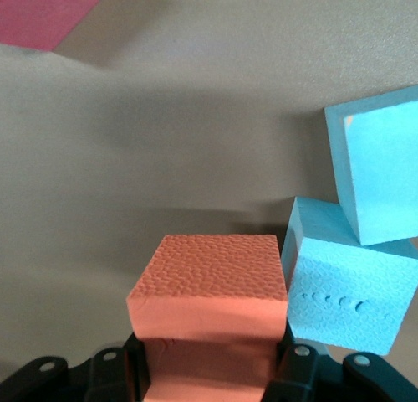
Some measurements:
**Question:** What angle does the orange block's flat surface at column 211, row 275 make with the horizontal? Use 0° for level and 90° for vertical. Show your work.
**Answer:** Normal (right, down, forward): x=-0.04, y=-0.95, z=-0.30
Up: x=-0.20, y=0.32, z=-0.92
Result: 88°

